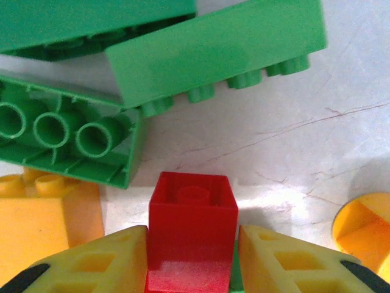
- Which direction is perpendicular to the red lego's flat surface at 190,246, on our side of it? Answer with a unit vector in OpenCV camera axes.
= x=-0.01, y=0.24, z=-0.97
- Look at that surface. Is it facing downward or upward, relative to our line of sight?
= down
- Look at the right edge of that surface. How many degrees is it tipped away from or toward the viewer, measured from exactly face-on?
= toward by 2 degrees
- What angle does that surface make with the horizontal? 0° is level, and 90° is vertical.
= 1 degree
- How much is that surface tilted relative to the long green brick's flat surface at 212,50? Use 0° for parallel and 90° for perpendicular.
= 1 degree
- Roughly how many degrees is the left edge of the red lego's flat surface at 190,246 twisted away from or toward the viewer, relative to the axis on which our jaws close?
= away by 2 degrees
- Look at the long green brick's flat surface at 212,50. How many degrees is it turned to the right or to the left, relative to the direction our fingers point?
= left by 1 degree
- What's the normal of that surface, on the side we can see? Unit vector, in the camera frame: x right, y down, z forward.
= x=0.00, y=0.26, z=-0.97
